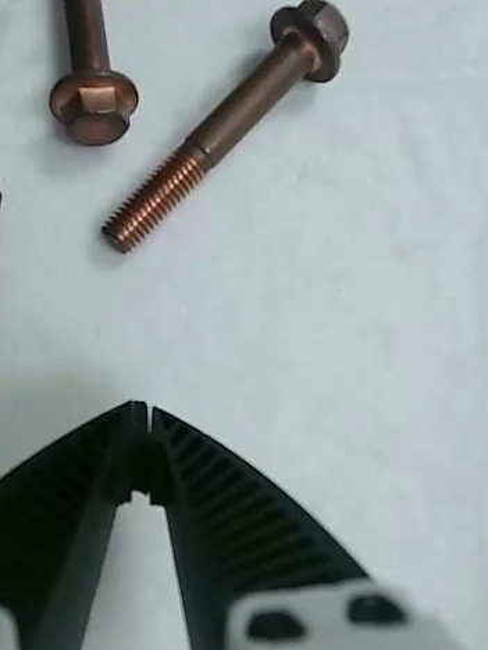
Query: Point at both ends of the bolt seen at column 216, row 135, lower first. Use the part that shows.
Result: column 109, row 244 and column 338, row 11
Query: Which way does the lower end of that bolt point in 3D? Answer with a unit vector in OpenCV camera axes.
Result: (-0.69, 0.72, -0.12)
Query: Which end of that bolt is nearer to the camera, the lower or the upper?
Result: Lower.
